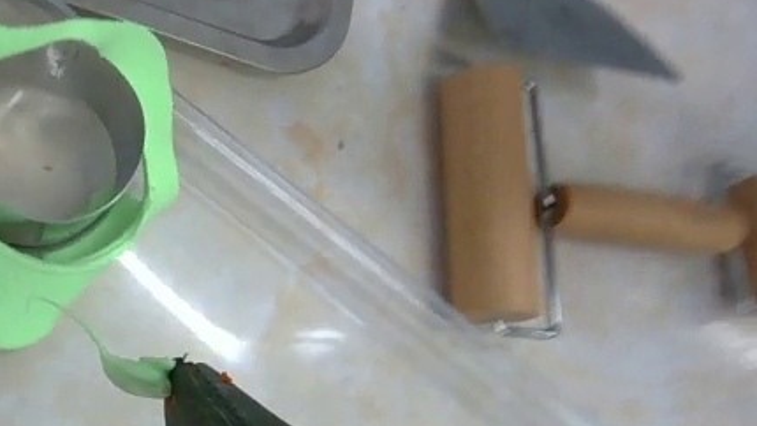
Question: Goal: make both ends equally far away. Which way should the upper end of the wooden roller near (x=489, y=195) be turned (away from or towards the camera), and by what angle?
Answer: turn it towards the camera by 18 degrees

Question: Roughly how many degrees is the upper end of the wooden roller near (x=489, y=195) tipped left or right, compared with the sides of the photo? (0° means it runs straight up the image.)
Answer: left by 3 degrees

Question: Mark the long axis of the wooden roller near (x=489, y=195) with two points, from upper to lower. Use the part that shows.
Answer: (x=483, y=66) and (x=496, y=321)

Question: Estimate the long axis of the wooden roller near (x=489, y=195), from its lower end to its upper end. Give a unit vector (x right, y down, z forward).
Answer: (-0.03, -0.96, 0.29)

